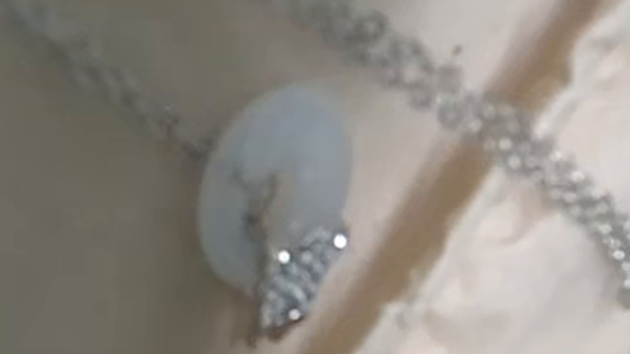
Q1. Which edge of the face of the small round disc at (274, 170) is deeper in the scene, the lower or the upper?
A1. the lower edge

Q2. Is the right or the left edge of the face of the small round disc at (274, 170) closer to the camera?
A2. the left edge

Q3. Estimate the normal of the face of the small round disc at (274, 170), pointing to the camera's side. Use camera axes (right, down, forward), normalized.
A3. (0.57, 0.38, -0.73)

